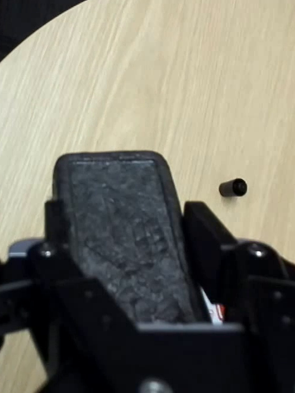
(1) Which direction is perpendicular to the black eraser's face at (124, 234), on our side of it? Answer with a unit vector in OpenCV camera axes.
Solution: [0.22, -0.54, -0.81]
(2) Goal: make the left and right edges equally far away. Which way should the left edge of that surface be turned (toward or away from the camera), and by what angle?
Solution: Turn it away from the camera by 12 degrees
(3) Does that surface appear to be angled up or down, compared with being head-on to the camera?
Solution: Up
